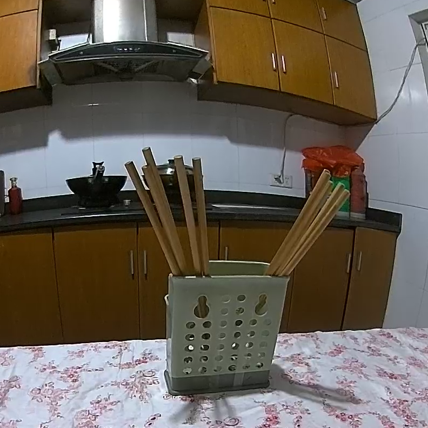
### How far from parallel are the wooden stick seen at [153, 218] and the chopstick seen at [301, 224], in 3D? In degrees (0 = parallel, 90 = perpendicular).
44°

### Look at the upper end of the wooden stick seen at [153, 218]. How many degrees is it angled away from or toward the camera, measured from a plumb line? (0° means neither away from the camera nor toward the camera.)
19° toward the camera

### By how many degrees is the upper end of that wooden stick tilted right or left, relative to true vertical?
21° left

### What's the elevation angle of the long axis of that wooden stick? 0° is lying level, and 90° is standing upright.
63°

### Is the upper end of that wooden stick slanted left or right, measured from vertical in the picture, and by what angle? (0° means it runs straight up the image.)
23° left

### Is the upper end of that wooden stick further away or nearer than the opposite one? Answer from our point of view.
nearer

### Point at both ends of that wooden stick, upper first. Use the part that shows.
[128, 161] and [177, 276]

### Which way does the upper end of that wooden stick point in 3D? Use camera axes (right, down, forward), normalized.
[-0.26, -0.88, -0.41]

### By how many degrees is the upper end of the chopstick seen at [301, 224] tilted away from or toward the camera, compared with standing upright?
2° toward the camera

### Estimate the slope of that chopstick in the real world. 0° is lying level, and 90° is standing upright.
64°

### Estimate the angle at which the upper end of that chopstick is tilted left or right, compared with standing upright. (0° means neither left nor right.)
26° right

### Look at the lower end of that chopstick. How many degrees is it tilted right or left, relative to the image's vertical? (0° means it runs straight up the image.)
31° left

